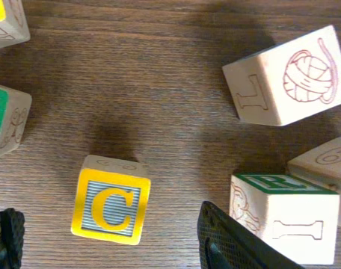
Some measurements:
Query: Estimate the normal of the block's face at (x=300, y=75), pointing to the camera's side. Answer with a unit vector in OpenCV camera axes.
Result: (0.24, 0.10, -0.97)
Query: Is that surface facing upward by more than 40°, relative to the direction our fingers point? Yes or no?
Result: No
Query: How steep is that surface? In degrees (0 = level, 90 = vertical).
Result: 0°
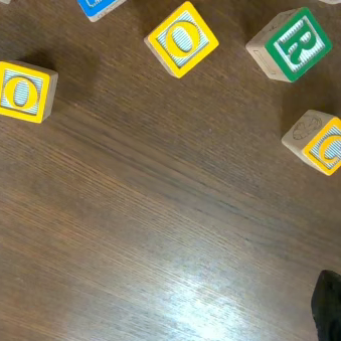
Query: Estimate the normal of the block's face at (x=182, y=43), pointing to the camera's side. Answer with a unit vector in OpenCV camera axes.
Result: (0.15, 0.33, -0.93)
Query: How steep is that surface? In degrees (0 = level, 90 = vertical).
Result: 0°
